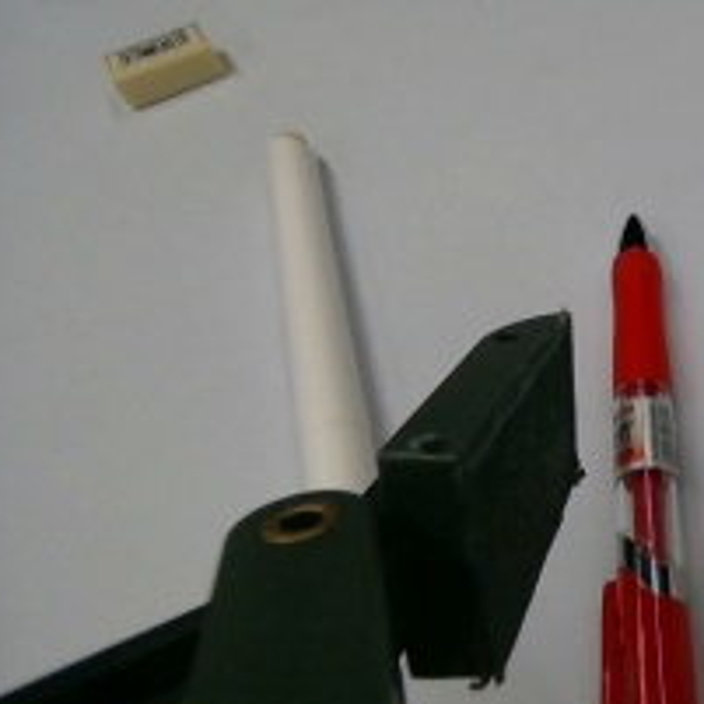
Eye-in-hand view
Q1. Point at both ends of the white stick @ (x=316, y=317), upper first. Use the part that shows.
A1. (x=288, y=134) and (x=344, y=495)

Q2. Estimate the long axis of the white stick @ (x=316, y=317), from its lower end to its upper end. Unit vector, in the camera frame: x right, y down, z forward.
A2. [-0.13, -0.68, 0.72]

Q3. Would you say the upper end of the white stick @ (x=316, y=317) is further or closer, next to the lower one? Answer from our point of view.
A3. further

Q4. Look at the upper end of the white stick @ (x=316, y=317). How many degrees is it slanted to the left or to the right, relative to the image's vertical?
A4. left by 9°

